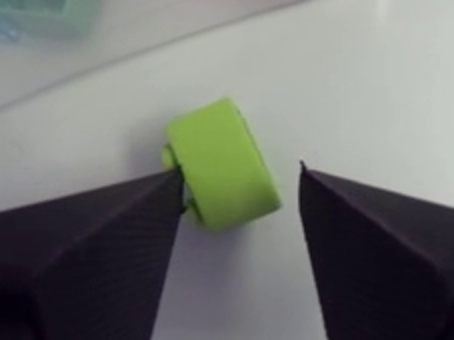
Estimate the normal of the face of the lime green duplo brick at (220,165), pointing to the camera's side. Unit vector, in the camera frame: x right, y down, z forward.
[-0.10, 0.05, -0.99]

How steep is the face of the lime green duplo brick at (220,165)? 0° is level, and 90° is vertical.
5 degrees

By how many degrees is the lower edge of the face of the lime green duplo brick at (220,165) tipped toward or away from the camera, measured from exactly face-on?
2 degrees away from the camera

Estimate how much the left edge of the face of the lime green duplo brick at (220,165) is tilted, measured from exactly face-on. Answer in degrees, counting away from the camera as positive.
6

